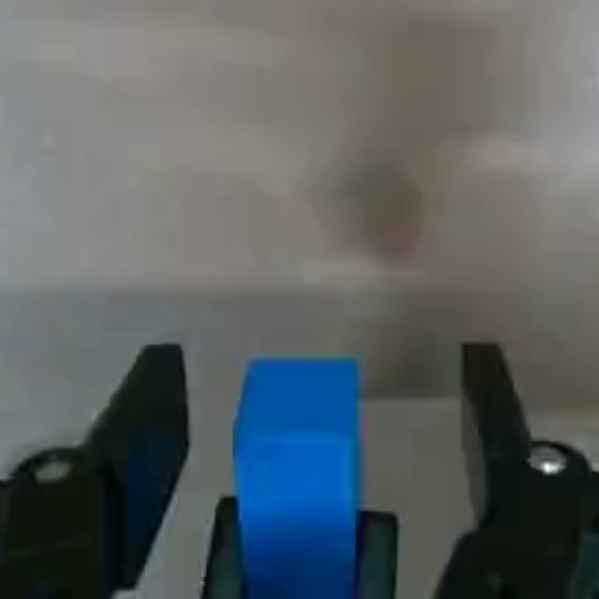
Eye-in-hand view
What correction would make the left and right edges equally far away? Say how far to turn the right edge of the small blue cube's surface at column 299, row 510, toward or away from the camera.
turn it toward the camera by 3 degrees

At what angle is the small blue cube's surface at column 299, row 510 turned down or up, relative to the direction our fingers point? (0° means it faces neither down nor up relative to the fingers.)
down by 4 degrees

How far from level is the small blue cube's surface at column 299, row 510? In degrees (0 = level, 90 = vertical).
13 degrees

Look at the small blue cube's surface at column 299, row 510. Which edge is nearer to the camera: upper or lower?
upper

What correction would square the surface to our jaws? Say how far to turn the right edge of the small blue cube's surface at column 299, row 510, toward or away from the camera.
turn it toward the camera by 7 degrees

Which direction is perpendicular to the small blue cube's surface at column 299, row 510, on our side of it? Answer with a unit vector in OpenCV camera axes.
(0.03, 0.43, -0.90)

